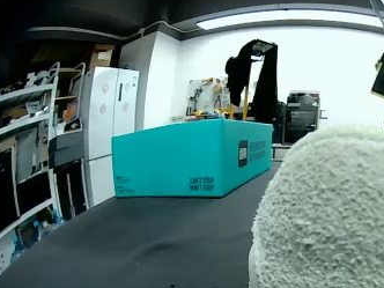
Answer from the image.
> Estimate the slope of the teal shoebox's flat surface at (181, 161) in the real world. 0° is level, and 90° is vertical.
90°
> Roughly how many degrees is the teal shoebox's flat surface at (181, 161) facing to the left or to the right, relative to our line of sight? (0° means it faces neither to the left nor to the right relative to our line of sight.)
left by 34°
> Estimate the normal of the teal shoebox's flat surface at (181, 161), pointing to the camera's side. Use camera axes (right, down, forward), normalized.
x=-0.53, y=0.06, z=-0.85
